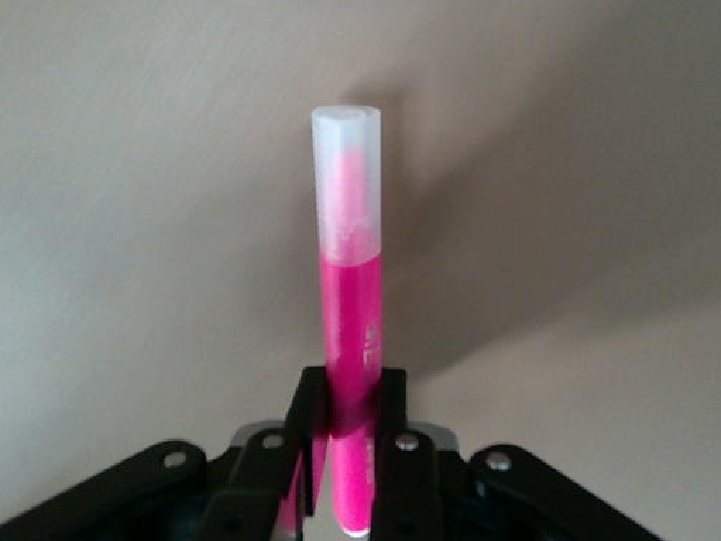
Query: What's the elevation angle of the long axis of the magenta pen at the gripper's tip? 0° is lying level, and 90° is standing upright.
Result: 9 degrees.
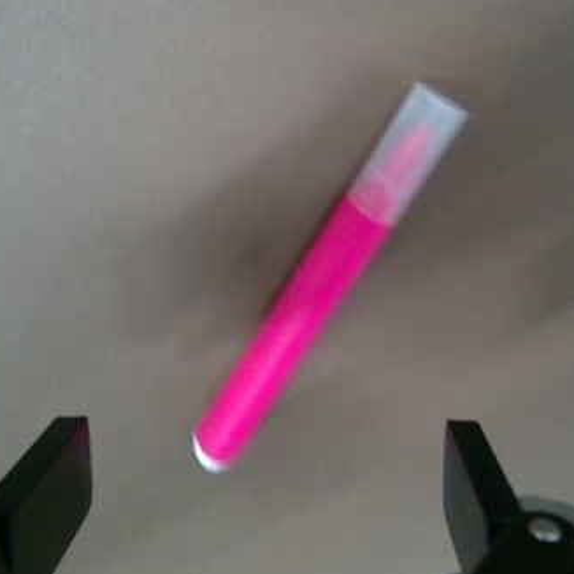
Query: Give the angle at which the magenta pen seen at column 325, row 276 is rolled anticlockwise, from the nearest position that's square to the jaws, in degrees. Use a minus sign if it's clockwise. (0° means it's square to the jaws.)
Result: -33
